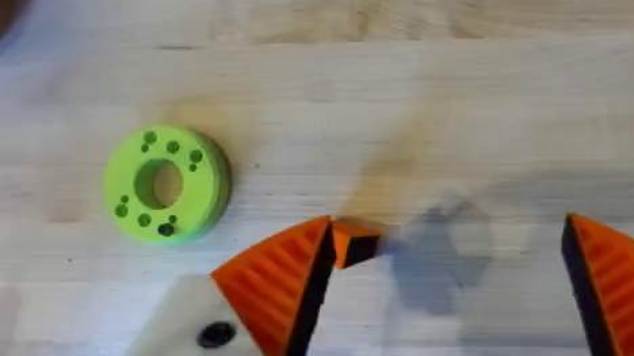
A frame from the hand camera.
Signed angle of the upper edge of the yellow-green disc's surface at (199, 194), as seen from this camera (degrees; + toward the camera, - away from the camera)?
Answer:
-4
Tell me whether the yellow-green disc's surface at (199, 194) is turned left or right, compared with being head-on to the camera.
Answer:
left
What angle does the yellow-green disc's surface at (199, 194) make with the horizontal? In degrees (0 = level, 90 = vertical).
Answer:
0°
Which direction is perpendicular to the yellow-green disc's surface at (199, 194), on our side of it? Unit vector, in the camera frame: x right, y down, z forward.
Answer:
x=-0.32, y=-0.09, z=-0.94
